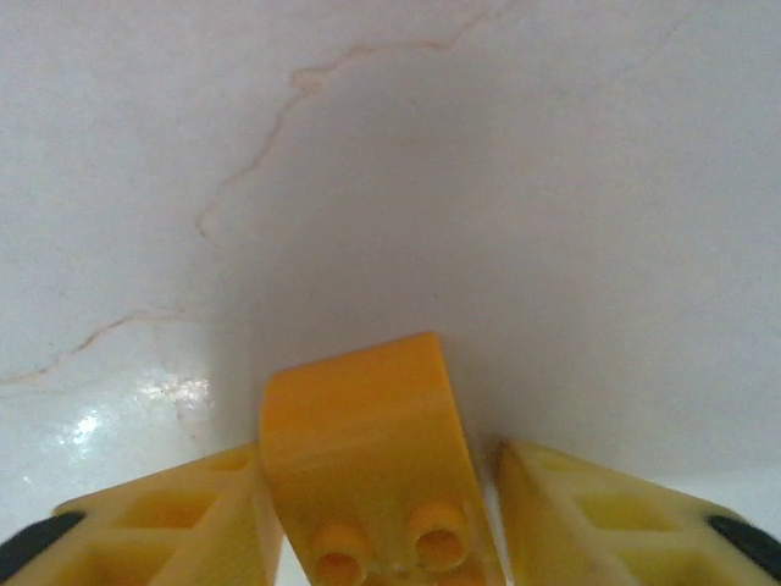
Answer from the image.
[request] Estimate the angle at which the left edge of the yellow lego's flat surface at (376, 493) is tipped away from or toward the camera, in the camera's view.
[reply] 0°
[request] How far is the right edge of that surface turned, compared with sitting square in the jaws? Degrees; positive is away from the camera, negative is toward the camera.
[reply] 1
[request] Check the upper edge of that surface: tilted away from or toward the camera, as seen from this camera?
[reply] toward
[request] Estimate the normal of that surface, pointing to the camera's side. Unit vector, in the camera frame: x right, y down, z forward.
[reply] x=0.02, y=0.36, z=-0.93
